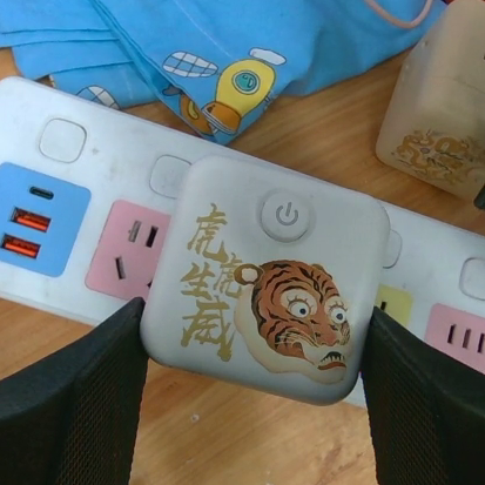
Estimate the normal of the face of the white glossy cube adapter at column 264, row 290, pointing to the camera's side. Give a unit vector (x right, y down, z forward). [-0.01, -0.19, -0.98]
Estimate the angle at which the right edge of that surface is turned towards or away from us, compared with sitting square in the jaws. away by 2°
